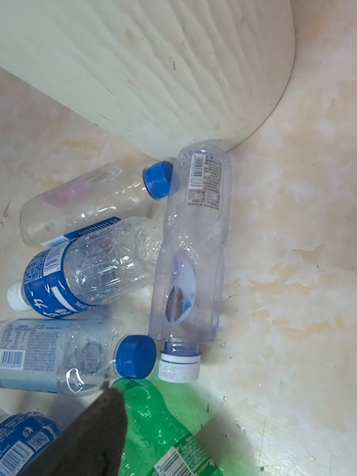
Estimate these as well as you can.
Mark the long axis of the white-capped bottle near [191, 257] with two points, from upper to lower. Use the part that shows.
[209, 142] and [172, 382]
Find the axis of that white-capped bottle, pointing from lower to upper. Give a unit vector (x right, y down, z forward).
x=0.16, y=-0.98, z=0.12
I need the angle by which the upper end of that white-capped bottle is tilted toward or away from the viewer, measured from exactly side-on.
4 degrees away from the viewer
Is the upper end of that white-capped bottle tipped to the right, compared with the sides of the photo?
yep
